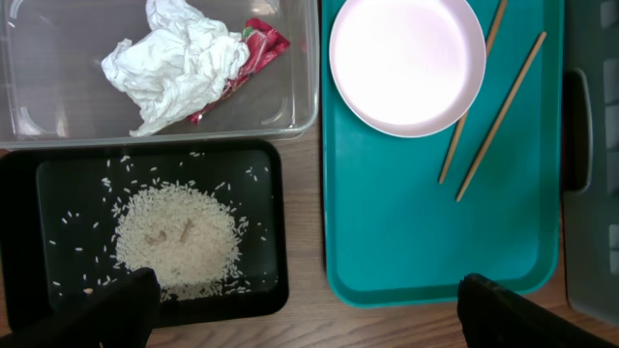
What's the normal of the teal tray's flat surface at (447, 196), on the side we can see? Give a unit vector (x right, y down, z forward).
[0.12, 0.06, -0.99]

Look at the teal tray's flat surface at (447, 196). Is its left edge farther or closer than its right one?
Closer.

